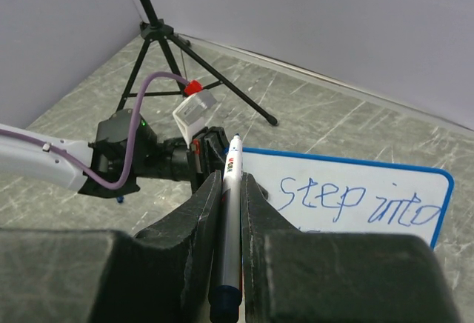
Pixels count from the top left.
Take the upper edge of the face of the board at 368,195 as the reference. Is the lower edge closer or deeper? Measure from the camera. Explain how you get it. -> Normal (right, down, forward): x=-0.27, y=0.35, z=-0.90
Result: Deeper
